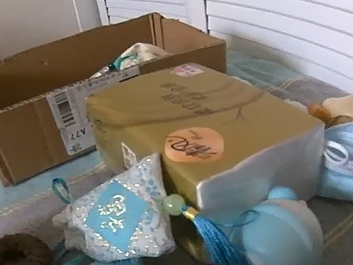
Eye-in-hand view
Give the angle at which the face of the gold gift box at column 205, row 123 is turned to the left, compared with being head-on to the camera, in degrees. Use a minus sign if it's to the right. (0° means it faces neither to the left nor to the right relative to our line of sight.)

3

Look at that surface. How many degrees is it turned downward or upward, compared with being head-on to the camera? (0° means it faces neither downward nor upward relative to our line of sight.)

upward by 59°

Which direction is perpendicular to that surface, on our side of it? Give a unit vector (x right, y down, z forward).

(-0.08, -0.84, -0.53)

